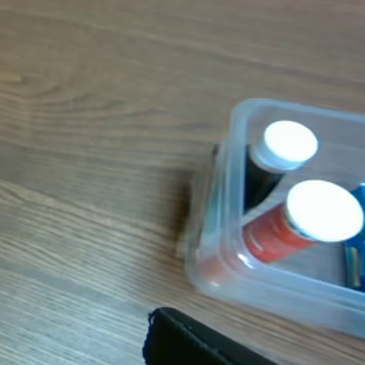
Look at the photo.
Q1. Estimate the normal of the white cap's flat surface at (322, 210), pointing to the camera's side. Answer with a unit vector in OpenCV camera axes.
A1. x=0.30, y=-0.32, z=-0.90

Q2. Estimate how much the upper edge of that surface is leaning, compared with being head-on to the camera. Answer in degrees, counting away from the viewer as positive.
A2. 19

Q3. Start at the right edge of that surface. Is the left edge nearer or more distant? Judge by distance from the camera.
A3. nearer

